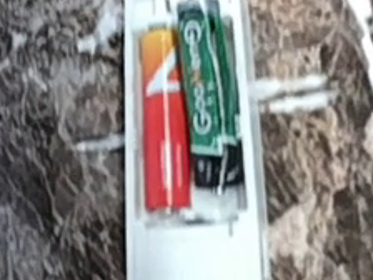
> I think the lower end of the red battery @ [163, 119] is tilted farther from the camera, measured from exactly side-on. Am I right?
no
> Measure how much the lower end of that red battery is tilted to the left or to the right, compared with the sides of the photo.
to the right by 4°
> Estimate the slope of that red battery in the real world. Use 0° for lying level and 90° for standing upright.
1°
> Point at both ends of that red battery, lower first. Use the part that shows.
[169, 209] and [158, 29]
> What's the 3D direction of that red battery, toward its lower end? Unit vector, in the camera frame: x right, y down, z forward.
[0.07, 0.95, -0.30]
